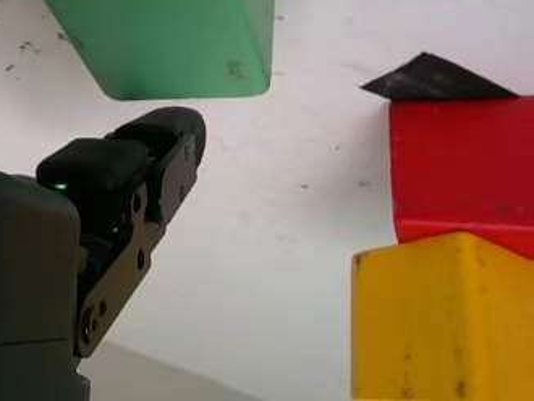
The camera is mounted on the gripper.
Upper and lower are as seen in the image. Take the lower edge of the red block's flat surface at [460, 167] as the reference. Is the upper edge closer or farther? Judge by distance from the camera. farther
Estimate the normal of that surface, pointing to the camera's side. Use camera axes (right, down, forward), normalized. [-0.21, -0.41, -0.89]
